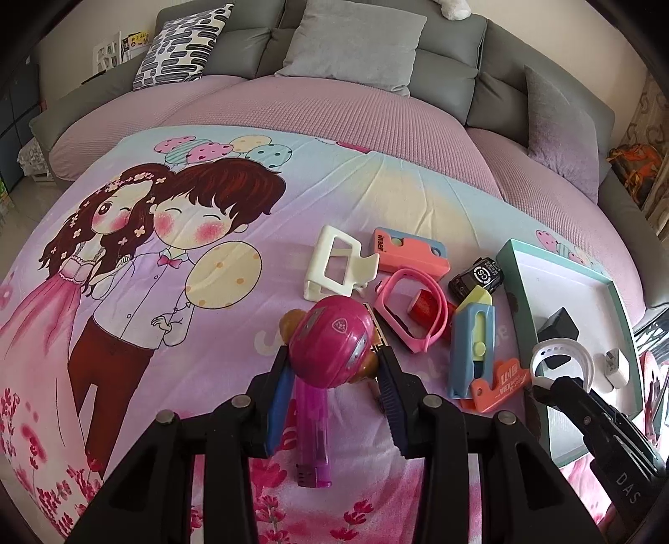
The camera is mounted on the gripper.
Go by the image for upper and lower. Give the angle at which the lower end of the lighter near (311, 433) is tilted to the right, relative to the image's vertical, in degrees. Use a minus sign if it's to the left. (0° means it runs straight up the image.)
1
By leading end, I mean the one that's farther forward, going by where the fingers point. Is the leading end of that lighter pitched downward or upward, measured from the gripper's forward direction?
Up.
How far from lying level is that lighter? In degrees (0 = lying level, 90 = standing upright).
3 degrees.
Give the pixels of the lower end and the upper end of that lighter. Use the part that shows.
(312, 488) and (310, 377)
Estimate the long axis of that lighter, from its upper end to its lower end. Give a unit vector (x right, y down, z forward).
x=0.04, y=0.79, z=-0.61
